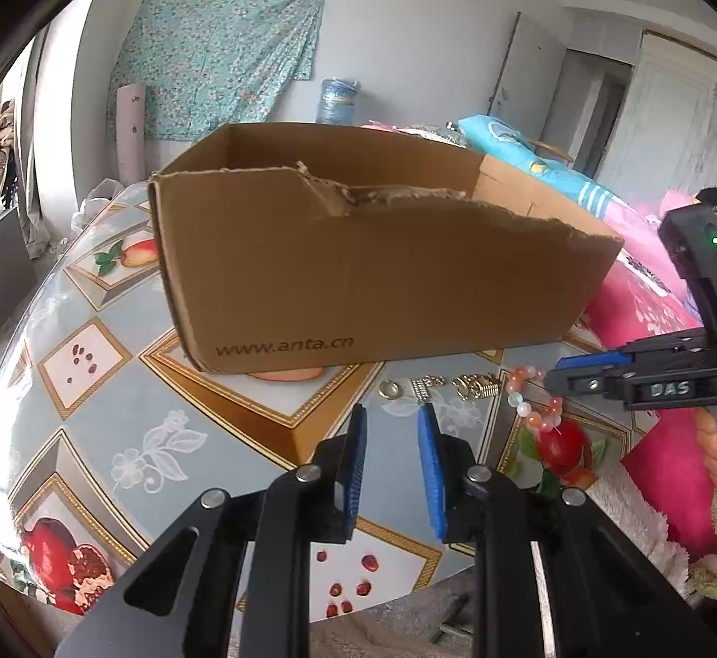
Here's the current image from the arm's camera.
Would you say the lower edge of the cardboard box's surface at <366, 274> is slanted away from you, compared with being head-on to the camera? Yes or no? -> yes
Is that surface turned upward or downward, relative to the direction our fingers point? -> downward
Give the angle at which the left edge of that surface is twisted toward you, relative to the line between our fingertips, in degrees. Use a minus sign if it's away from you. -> 17
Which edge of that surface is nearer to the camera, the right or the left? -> the left edge
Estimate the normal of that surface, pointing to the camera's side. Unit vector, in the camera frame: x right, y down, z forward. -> (0.23, 0.70, -0.68)
